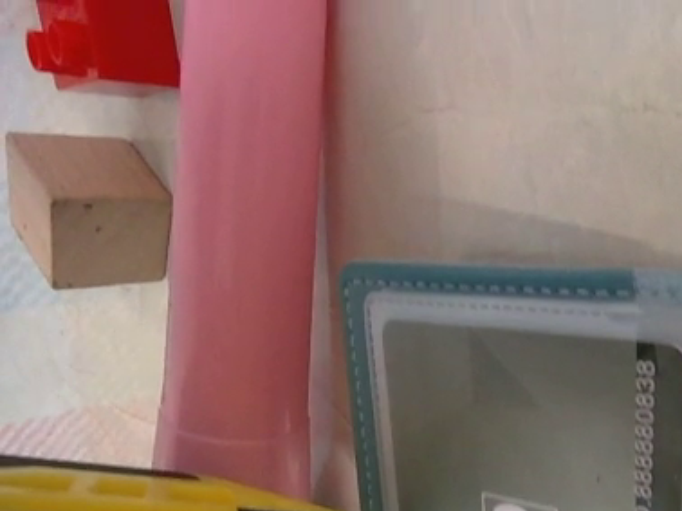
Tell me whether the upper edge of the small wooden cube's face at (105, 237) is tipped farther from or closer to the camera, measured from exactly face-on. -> closer
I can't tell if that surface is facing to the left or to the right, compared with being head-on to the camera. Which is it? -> right
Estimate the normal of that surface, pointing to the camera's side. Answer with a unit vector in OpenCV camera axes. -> x=0.50, y=0.58, z=-0.65
